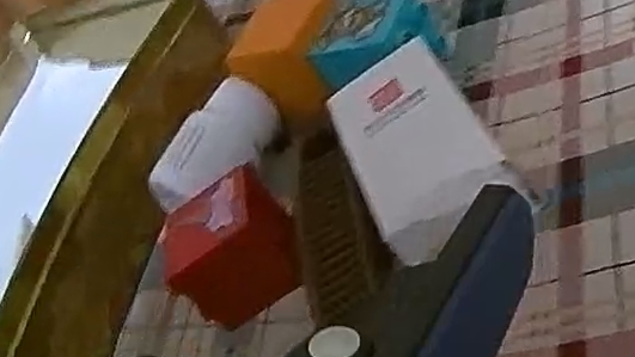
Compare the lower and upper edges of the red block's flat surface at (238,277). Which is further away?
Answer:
Lower
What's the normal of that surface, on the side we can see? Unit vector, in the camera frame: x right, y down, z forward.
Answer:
[0.12, 0.58, -0.80]
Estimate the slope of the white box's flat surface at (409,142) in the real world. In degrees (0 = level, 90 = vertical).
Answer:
4°
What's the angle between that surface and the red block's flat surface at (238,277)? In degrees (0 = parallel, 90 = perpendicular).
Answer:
88°
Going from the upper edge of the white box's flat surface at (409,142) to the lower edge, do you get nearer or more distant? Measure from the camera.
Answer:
Nearer
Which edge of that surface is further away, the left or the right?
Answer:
Left
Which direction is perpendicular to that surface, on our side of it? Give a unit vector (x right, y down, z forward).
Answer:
[-0.56, -0.61, -0.56]
